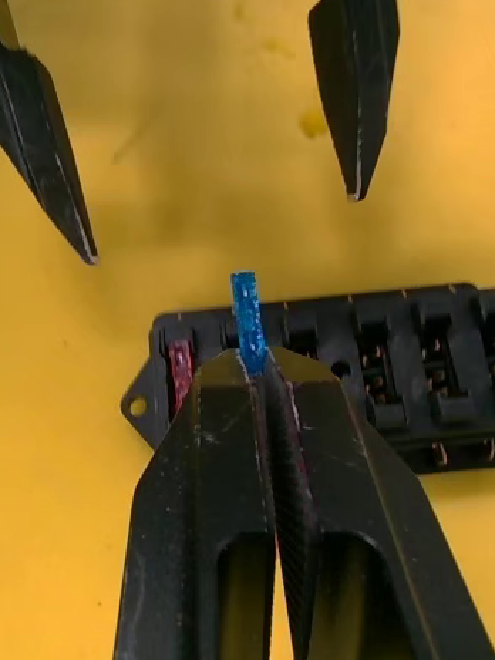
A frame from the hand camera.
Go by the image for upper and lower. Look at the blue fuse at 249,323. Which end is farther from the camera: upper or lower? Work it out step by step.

Ends: upper 242,272; lower 256,375
Axis, lower to upper (right, down, forward): [-0.10, -0.74, 0.66]
Result: upper

